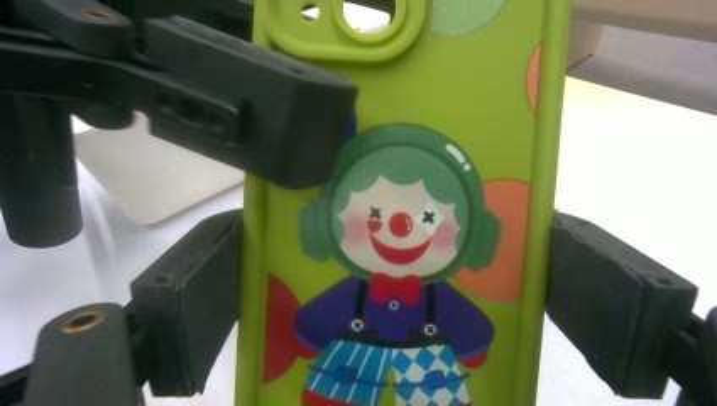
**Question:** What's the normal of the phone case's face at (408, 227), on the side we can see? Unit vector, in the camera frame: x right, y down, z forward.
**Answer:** x=-0.04, y=0.05, z=-1.00

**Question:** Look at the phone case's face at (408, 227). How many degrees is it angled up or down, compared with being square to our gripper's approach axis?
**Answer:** 15 degrees up

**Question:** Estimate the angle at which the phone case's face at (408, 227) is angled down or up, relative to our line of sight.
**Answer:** 7 degrees down

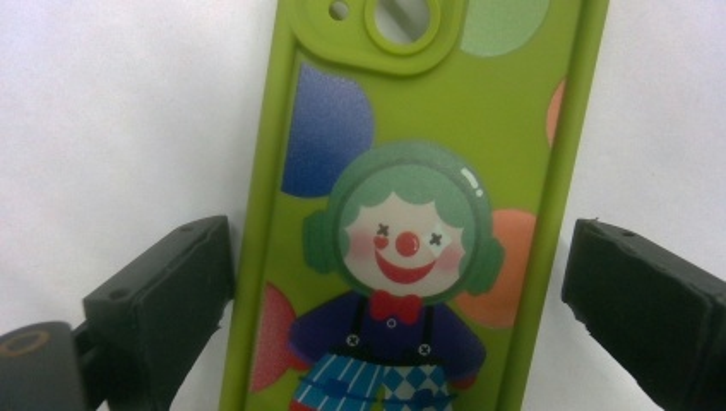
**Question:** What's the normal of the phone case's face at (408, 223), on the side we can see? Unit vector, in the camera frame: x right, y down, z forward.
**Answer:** x=0.08, y=0.10, z=-0.99

